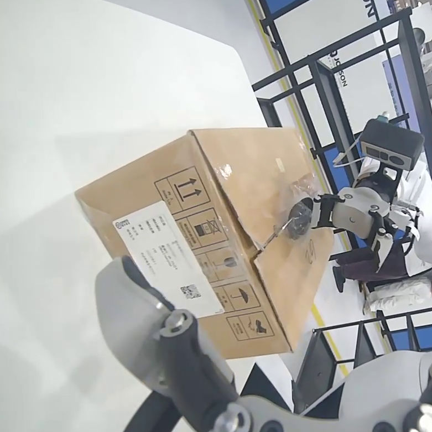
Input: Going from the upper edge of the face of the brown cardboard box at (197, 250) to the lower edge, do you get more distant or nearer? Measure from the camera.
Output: More distant.
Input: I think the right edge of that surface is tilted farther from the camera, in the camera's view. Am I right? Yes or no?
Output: No.
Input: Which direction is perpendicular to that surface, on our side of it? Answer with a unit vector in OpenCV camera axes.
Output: (-0.51, 0.30, -0.81)
